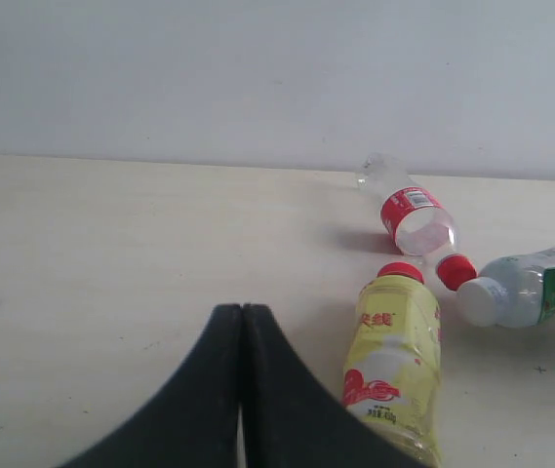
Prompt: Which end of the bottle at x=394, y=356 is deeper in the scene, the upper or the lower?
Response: Upper.

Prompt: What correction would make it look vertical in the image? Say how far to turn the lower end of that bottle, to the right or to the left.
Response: Turn it 1 degree right.

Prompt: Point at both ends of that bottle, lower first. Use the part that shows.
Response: x=393, y=460 and x=395, y=262

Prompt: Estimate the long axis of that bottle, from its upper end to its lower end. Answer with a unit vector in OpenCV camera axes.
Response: x=-0.22, y=0.50, z=-0.84

